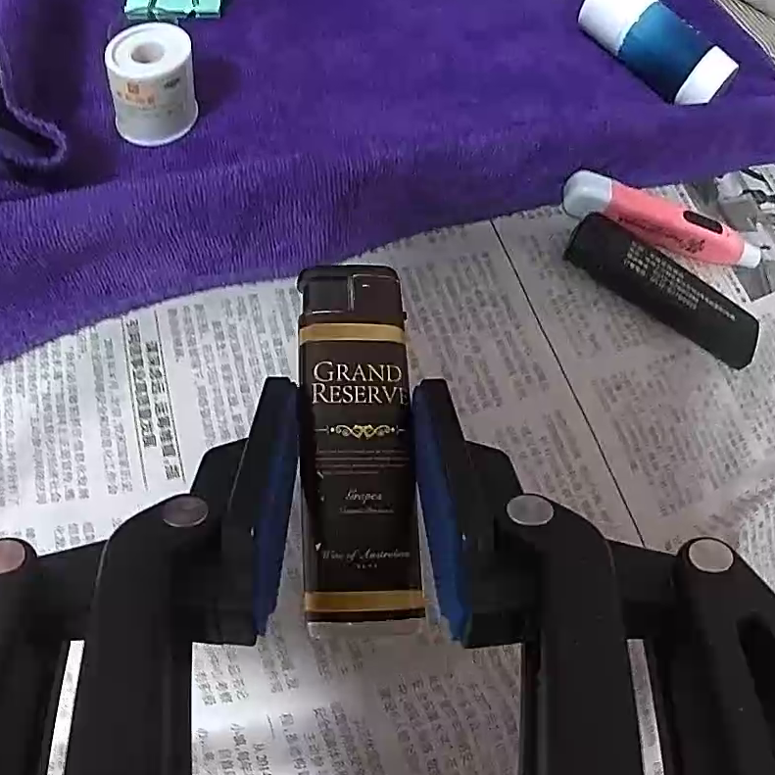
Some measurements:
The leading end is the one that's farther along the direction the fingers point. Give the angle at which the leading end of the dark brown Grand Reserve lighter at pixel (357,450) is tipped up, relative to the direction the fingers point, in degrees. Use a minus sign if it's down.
44
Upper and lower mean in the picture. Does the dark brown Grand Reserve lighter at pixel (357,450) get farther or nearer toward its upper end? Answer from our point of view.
Farther
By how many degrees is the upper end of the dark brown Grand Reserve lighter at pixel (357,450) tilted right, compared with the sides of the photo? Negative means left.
-2
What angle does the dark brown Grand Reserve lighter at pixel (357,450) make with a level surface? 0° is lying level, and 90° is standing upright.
4 deg
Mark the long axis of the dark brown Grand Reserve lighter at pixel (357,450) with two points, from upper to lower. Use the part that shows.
(350,265) and (363,634)
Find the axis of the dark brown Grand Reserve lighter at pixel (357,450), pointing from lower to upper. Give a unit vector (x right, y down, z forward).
x=-0.05, y=-0.96, z=0.28
